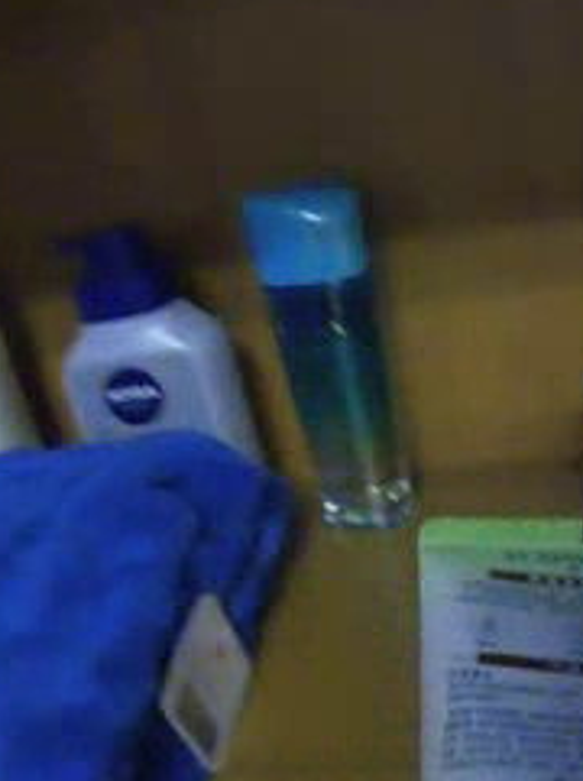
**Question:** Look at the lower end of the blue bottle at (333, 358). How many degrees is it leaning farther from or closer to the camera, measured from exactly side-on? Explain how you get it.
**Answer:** Ends: lower (378, 529); upper (292, 187)
Axis, upper to lower (right, down, forward): x=0.23, y=0.91, z=0.36
Result: 20 deg farther

